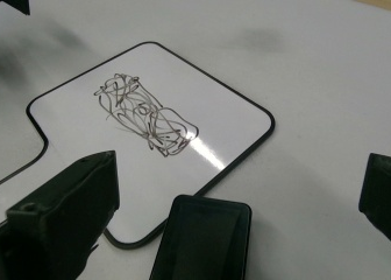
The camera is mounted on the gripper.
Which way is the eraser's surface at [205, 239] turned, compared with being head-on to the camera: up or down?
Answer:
Up
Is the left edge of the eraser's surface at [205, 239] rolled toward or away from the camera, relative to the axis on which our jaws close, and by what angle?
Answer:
Away from the camera by 6°
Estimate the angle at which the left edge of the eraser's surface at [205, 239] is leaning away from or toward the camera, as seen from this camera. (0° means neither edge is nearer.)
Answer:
Away from the camera by 7°
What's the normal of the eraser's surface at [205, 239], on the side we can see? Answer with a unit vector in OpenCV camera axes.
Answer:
(-0.15, -0.62, -0.77)
